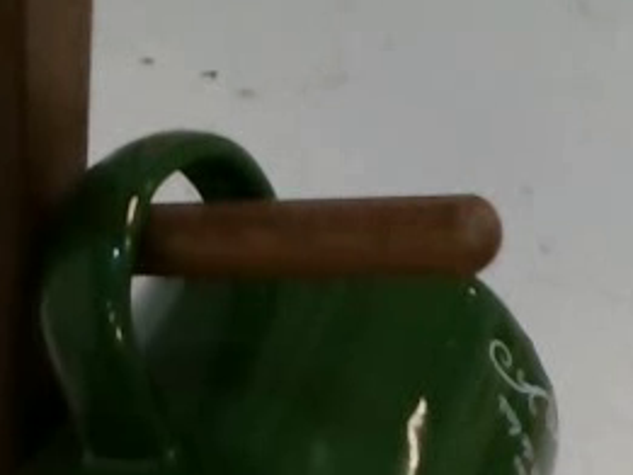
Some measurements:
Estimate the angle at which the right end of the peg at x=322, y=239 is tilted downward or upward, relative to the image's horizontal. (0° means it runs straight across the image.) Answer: 2° up
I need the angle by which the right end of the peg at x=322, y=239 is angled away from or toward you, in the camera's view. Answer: 32° toward
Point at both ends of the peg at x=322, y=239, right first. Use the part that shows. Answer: x=500, y=233 and x=142, y=243
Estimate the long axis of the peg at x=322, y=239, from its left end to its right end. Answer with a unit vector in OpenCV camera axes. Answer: [0.85, -0.03, -0.52]
